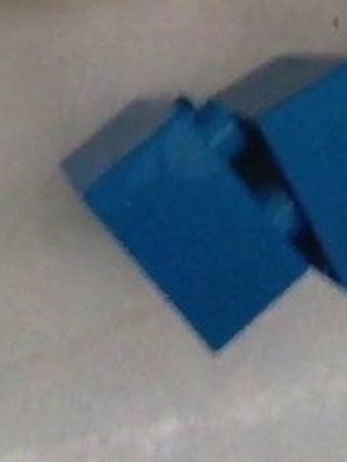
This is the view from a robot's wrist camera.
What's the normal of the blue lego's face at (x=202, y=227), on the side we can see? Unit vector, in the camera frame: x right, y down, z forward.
x=0.22, y=0.24, z=-0.94

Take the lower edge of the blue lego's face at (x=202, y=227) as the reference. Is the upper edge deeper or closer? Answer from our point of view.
closer

